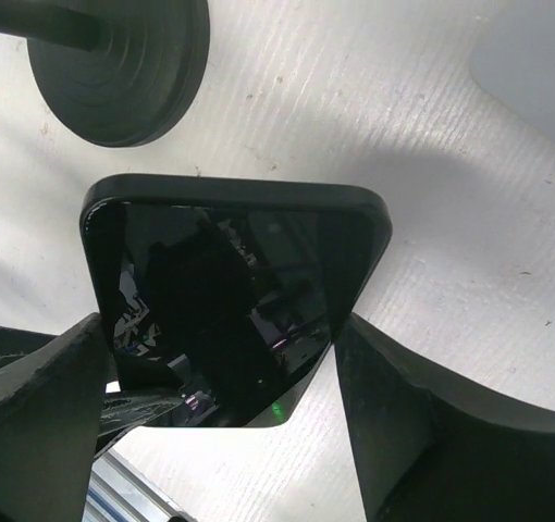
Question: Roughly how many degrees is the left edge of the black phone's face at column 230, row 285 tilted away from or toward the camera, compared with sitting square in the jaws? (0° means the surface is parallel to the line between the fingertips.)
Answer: 0 deg

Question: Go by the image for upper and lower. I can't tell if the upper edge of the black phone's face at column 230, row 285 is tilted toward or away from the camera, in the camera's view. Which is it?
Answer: Toward

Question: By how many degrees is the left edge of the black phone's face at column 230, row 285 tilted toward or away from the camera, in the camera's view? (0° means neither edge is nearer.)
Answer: 0 deg

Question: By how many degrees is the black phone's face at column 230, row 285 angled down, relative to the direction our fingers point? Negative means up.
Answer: -3

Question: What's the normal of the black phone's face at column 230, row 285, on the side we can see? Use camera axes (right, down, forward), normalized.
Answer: [0.07, 0.72, -0.69]

